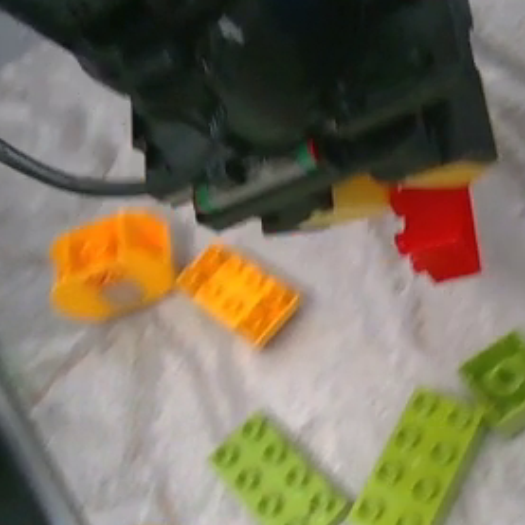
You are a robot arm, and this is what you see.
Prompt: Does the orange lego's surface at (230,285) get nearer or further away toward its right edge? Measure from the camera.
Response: nearer

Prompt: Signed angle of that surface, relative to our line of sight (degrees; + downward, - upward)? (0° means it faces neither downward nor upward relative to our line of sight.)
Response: -30

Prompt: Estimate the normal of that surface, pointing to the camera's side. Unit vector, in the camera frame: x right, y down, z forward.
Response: x=-0.36, y=-0.48, z=-0.80

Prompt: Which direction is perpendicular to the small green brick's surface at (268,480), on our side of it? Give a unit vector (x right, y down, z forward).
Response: x=-0.33, y=-0.55, z=-0.77

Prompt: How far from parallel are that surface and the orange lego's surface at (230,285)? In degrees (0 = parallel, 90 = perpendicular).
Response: 5°

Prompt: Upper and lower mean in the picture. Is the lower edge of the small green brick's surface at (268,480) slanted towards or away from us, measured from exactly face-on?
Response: towards us

